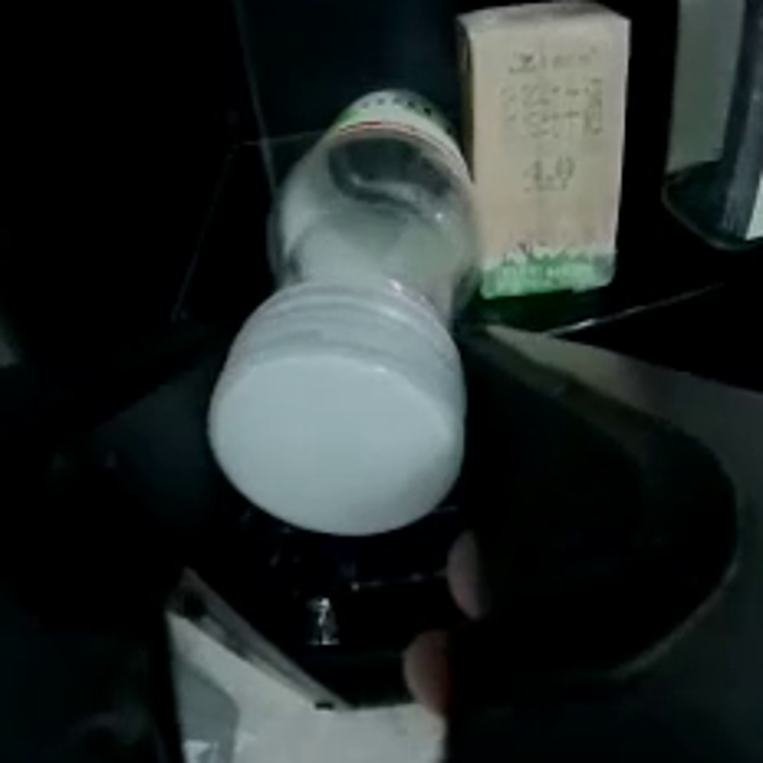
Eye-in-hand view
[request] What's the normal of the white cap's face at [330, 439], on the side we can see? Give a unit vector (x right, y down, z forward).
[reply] x=-0.03, y=0.65, z=-0.76
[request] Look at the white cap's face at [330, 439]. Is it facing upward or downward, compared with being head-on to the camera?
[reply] Down.
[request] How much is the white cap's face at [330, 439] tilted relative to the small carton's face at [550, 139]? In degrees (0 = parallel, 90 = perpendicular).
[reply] 12°.
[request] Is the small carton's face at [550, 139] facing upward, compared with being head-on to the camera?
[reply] No.
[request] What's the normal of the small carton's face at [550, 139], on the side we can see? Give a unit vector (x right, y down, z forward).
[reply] x=-0.05, y=0.79, z=-0.61
